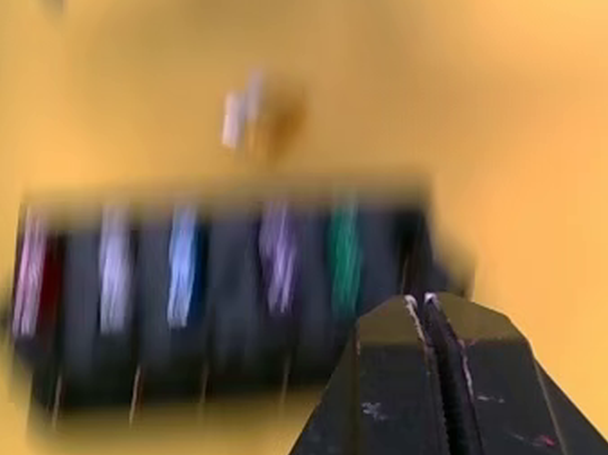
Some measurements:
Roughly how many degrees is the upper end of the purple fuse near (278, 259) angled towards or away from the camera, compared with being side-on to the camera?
22 degrees away from the camera
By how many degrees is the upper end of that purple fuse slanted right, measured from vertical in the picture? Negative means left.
-3
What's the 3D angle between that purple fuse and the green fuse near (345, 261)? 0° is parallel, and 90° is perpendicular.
3 degrees
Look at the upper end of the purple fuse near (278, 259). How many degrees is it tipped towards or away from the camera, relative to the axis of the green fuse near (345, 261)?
0 degrees
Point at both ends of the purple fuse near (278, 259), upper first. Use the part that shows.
(275, 205) and (280, 314)
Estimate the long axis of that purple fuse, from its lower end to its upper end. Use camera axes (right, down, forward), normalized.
(-0.06, -0.91, 0.41)
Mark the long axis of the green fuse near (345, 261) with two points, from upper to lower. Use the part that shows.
(343, 207) and (347, 315)
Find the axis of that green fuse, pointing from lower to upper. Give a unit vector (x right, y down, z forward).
(-0.01, -0.91, 0.41)
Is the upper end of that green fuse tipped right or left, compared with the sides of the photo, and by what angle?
2 degrees left
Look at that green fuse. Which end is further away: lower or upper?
the upper end
